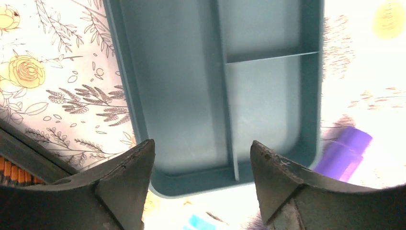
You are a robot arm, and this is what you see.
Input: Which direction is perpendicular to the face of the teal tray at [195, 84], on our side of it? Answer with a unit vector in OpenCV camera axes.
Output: [0.11, 0.25, -0.96]
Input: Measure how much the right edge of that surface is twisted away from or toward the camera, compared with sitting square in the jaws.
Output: 6 deg away from the camera.
